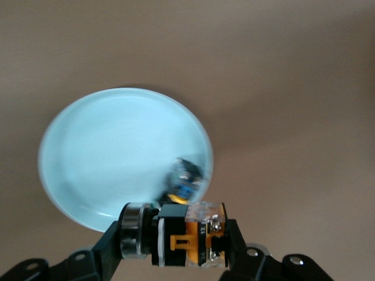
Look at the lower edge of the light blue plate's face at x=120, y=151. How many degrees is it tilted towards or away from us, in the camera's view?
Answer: away by 23°
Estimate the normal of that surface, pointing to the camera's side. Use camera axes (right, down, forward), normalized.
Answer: [0.18, 0.35, -0.92]
